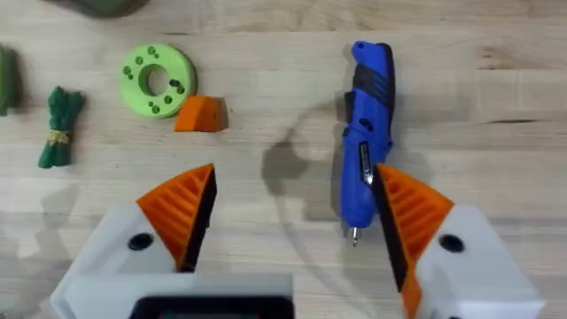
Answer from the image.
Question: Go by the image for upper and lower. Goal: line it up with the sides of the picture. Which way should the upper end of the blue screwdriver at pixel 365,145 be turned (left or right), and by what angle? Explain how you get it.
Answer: Ends: upper 382,42; lower 348,244
Result: turn it left by 9 degrees

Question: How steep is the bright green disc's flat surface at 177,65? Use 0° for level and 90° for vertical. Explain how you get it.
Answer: Normal (right, down, forward): [-0.09, 0.08, -0.99]
Up: [-0.10, 0.09, -0.99]
Result: 0 degrees

